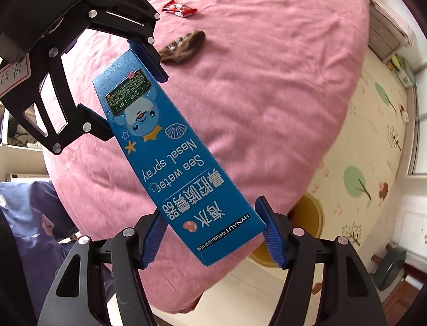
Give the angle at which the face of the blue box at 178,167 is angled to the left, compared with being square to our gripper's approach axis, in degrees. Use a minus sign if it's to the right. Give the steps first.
Normal (right, down, forward): x=-0.04, y=-0.10, z=-0.99
Fingers: x=-0.01, y=-0.28, z=0.96
Result: 3
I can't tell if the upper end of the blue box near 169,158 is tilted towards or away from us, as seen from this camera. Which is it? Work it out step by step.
Ends: upper 111,60; lower 238,250
Axis, lower to upper (right, down, forward): x=-0.60, y=-0.80, z=0.10
Result: away
